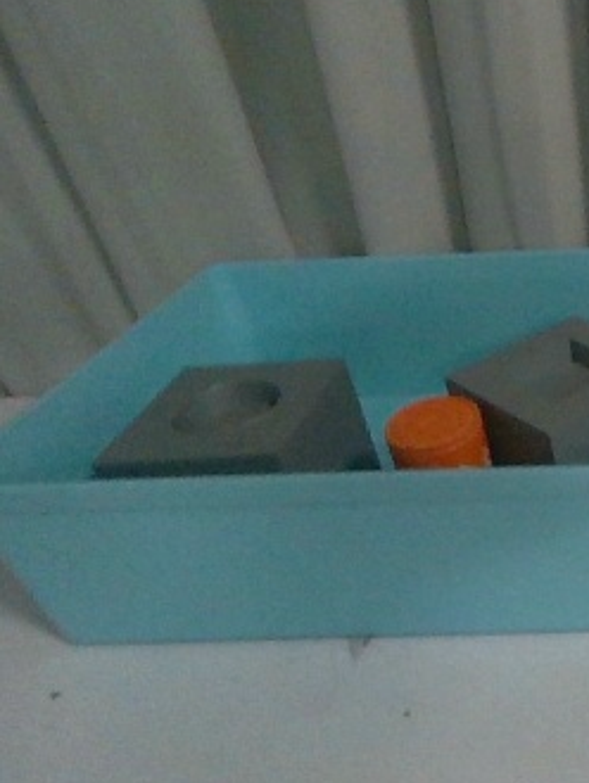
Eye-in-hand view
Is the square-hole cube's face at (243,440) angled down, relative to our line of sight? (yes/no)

No

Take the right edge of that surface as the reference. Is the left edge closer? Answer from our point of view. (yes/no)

No

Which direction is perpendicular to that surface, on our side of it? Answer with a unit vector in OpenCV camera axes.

x=-0.29, y=-0.84, z=-0.45

